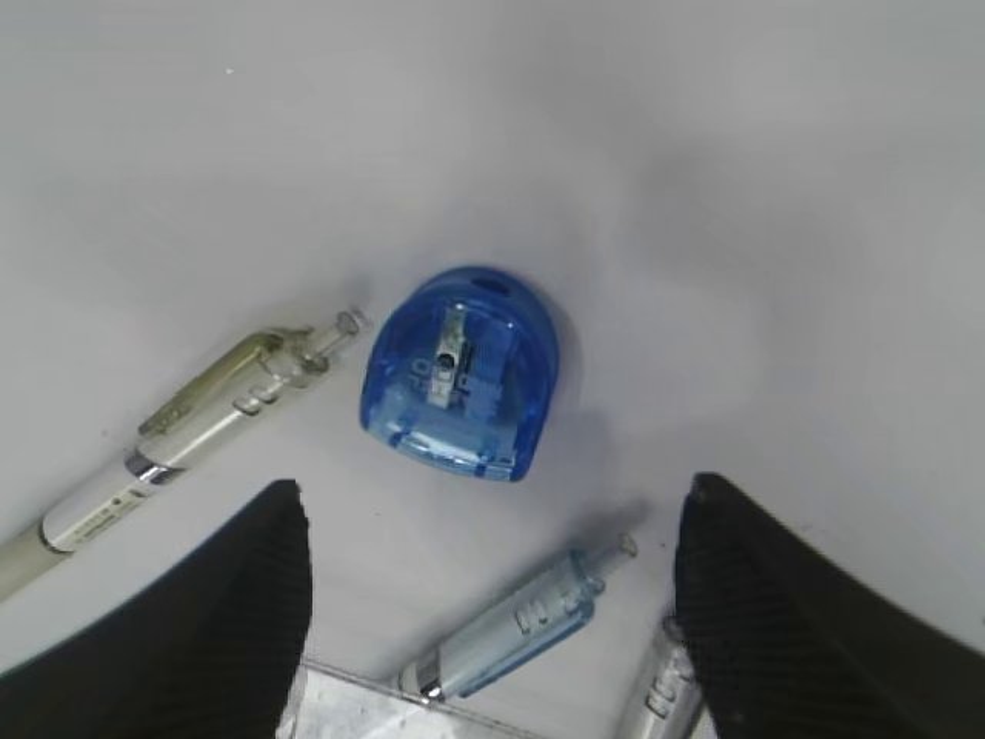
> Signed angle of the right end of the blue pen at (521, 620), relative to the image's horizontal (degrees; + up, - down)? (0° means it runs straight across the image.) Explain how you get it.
Ends: right (633, 539); left (402, 707)
Result: 36
